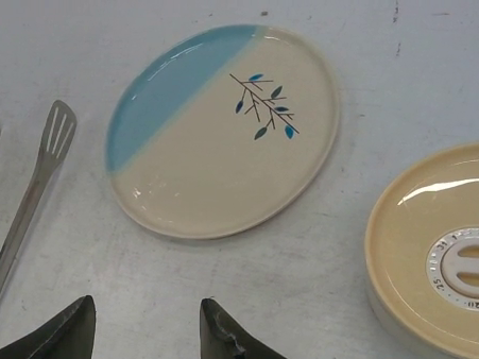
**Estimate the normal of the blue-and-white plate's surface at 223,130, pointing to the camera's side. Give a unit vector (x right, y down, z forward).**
[-0.25, -0.45, -0.86]

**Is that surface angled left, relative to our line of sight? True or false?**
true

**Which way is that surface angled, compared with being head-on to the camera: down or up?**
up

